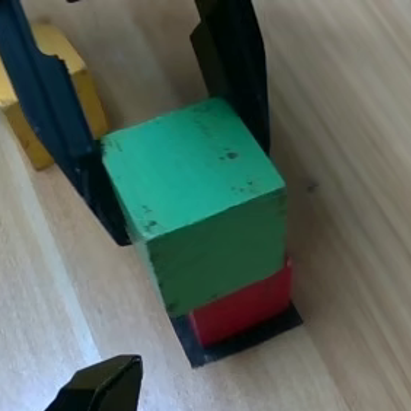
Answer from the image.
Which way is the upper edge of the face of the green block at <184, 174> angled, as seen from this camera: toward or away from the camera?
Away.
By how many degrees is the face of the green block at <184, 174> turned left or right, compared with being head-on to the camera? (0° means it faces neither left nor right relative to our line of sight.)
8° left.
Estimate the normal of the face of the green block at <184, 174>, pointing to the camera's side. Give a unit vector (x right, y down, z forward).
[-0.07, -0.67, -0.74]
